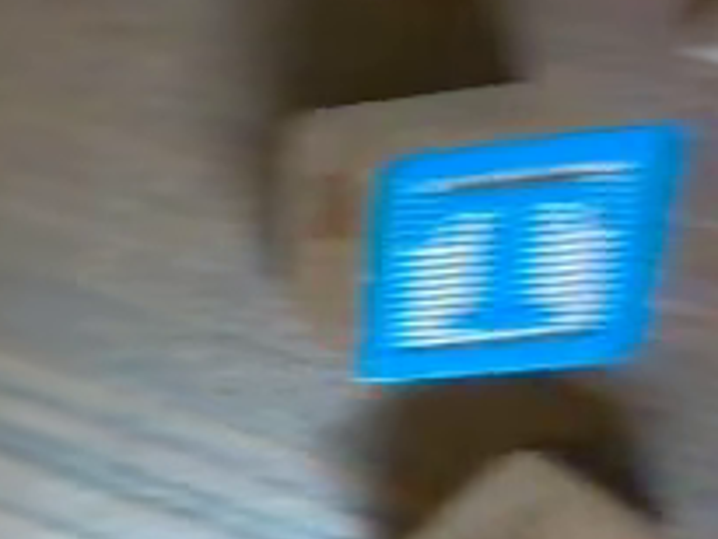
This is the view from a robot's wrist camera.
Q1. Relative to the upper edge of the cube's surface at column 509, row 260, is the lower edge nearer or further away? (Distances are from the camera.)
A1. further away

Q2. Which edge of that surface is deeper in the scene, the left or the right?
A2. right

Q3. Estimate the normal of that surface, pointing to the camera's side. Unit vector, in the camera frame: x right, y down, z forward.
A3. (0.40, 0.27, -0.88)

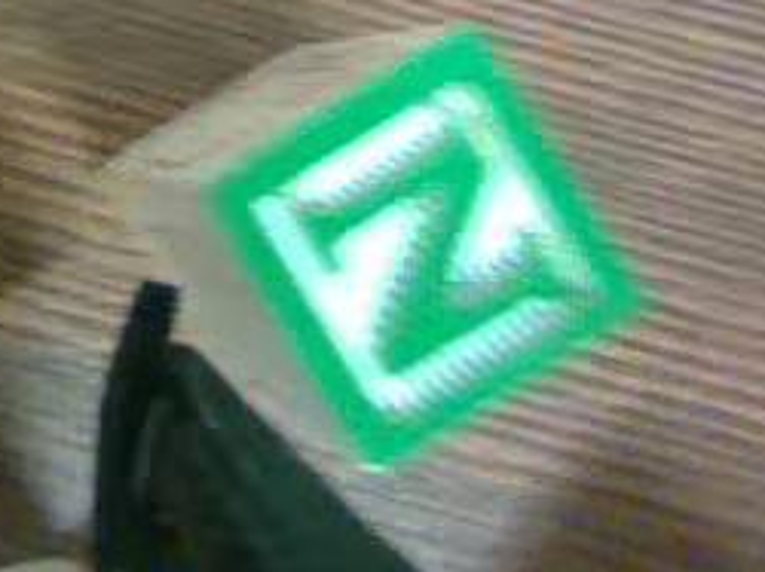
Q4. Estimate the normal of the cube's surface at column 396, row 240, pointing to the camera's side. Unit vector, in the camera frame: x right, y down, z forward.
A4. (0.52, 0.13, -0.84)

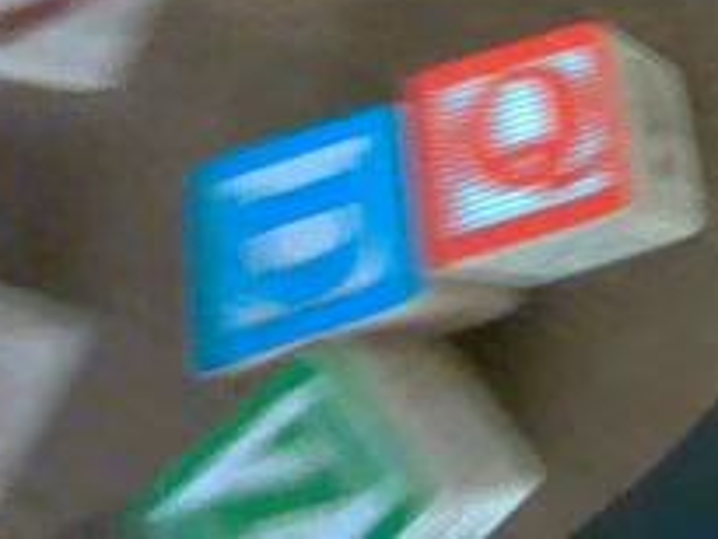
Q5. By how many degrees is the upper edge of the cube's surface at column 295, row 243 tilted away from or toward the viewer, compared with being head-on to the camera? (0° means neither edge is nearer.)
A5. 8 degrees away

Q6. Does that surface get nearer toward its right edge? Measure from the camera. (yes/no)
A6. yes

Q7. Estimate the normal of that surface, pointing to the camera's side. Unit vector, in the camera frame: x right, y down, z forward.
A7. (-0.52, -0.09, -0.85)

